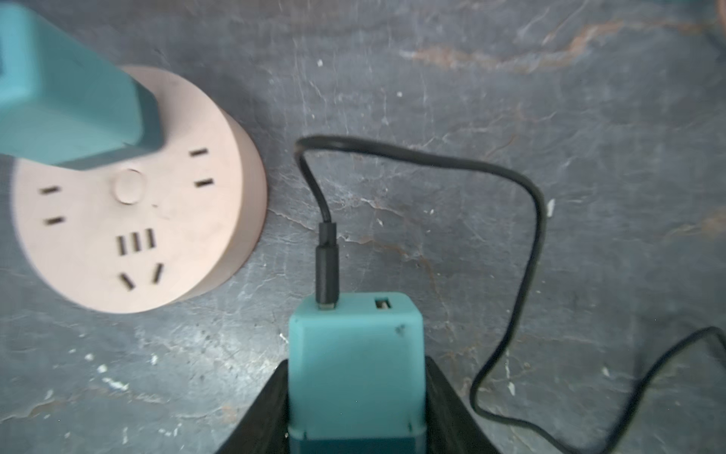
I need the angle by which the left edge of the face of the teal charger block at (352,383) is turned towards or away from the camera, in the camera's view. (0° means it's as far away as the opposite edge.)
0°
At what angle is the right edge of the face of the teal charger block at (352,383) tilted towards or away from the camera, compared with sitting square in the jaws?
0°
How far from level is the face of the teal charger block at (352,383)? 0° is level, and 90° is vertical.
1°
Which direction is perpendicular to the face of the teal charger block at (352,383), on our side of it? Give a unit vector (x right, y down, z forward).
[0.03, -0.04, -1.00]
